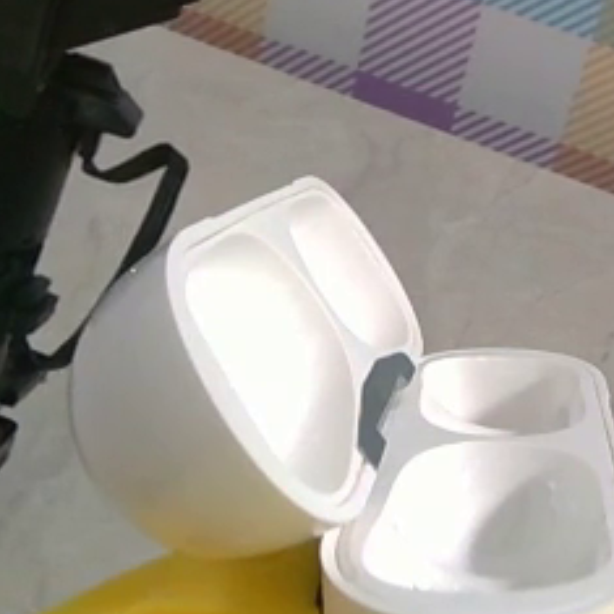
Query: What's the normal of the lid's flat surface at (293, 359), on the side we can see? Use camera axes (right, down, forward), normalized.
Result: [0.74, -0.55, -0.39]
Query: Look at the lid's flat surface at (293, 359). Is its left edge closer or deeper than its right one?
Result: closer
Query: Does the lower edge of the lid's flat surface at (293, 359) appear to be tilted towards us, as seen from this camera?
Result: yes
